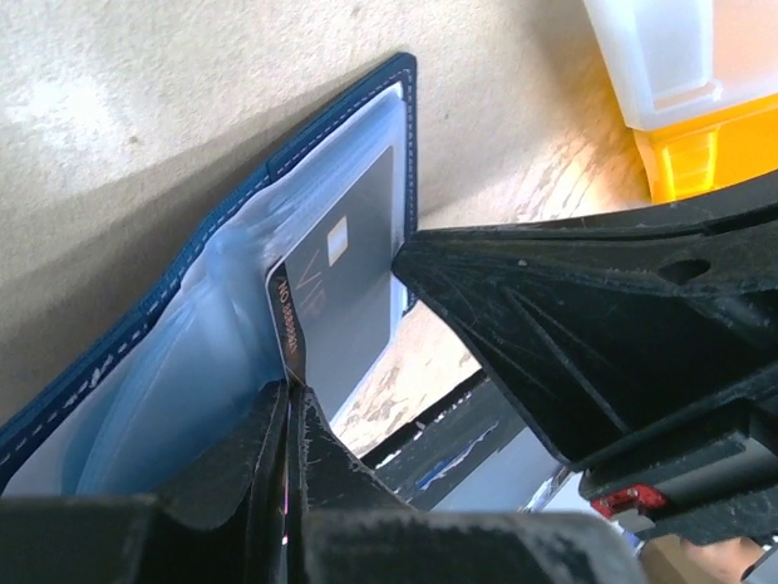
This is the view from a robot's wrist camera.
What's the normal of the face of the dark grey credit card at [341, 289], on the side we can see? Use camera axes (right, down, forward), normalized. [0.82, 0.40, -0.41]
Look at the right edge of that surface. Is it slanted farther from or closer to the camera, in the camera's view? Farther from the camera
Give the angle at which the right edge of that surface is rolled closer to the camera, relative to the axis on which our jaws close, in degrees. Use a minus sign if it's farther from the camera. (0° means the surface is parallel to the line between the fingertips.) -49
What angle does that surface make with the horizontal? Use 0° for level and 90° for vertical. 8 degrees
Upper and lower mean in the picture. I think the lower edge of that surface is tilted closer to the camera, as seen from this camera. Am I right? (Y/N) N
